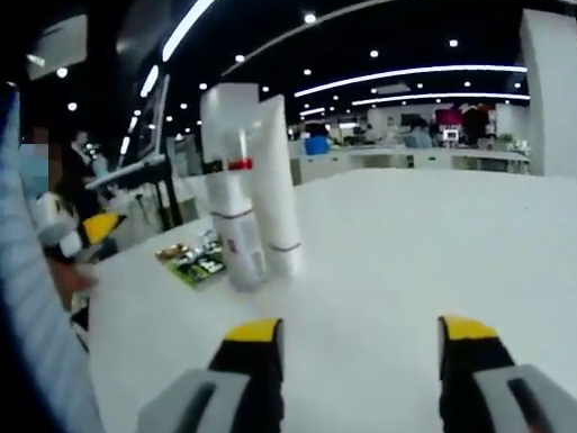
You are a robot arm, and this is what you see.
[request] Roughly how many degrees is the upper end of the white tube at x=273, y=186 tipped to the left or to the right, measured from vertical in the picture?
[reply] Left by 5°.
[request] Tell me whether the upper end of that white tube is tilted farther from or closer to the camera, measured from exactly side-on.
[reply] Closer.
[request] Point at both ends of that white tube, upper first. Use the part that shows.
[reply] x=270, y=96 and x=285, y=276
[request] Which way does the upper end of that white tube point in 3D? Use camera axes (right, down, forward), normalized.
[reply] (-0.10, -0.95, -0.28)
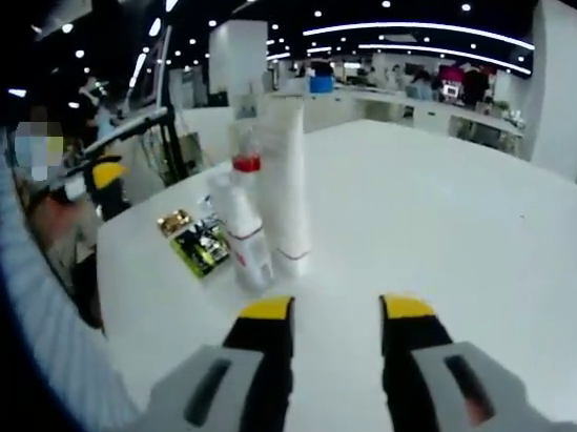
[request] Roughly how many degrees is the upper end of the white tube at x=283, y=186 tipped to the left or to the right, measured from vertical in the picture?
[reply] Left by 5°.
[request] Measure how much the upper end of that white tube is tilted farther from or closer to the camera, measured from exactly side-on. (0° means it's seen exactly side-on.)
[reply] Closer by 32°.
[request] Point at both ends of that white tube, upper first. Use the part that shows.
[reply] x=278, y=96 and x=295, y=275
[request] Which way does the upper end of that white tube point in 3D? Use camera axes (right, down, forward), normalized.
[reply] (-0.09, -0.82, -0.57)
